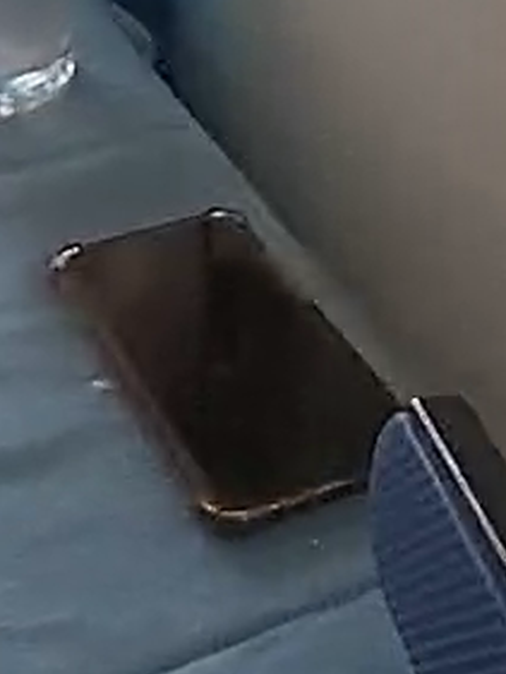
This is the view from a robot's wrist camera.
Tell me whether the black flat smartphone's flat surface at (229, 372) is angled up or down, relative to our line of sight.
Up.
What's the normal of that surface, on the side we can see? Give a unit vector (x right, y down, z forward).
x=-0.04, y=-0.78, z=-0.62
